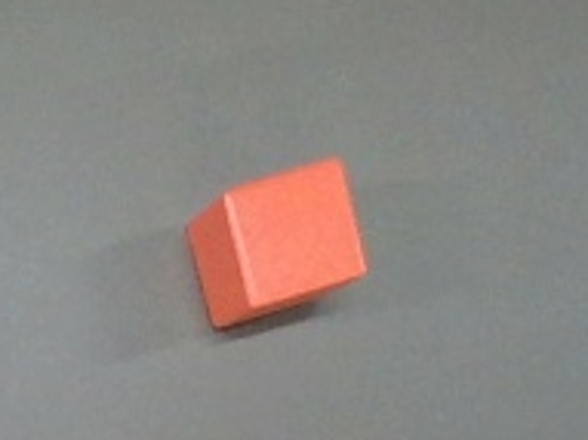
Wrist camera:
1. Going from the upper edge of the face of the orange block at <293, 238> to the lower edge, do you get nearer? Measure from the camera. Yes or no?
yes
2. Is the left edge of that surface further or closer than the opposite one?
closer
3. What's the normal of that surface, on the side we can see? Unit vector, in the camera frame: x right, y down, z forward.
[0.31, -0.23, -0.92]
